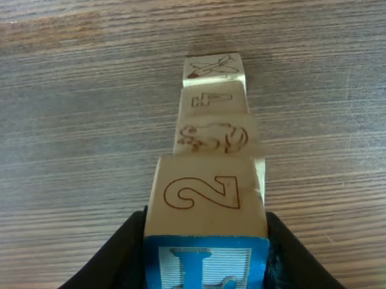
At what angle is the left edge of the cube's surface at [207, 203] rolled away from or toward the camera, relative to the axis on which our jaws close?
toward by 2°
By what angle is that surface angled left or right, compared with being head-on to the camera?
right by 3°
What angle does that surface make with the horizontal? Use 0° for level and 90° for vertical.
87°
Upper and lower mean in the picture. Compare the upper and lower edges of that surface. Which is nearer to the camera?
lower
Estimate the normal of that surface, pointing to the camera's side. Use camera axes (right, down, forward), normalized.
(0.01, -0.77, -0.64)
